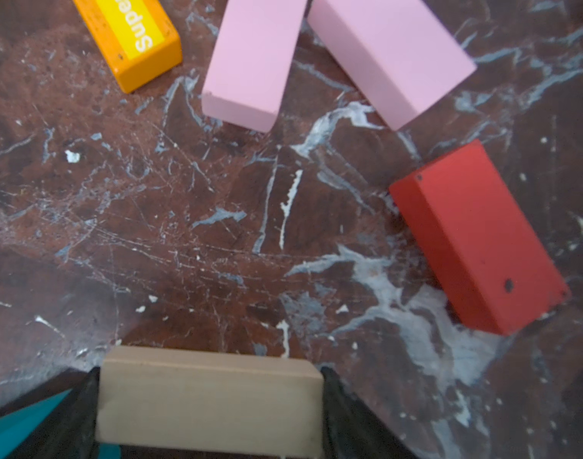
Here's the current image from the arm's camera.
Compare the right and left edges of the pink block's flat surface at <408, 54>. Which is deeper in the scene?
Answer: The right edge
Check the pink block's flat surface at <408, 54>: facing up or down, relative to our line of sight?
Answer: Up
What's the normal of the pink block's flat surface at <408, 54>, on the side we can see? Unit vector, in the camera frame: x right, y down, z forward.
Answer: [0.29, -0.08, -0.95]
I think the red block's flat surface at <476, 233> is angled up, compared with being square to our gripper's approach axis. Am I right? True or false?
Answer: True
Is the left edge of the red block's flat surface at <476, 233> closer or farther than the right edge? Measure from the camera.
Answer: Closer
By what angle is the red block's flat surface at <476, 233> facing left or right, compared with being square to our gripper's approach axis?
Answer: 0°
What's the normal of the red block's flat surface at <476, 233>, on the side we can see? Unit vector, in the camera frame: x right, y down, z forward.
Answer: [0.31, -0.11, -0.94]
